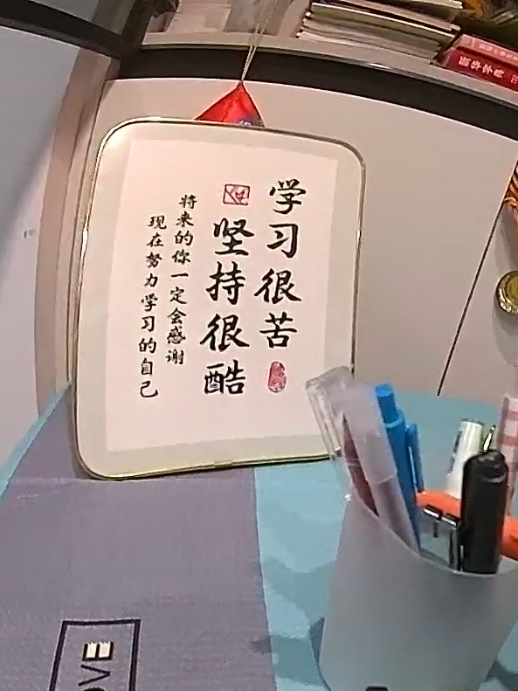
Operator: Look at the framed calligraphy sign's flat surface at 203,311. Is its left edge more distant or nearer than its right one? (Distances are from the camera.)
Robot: Nearer
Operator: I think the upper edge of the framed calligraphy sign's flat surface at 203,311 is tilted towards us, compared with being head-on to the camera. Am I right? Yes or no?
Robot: No
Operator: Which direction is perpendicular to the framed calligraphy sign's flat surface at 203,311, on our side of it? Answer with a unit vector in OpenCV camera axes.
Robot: (0.29, -0.10, -0.95)
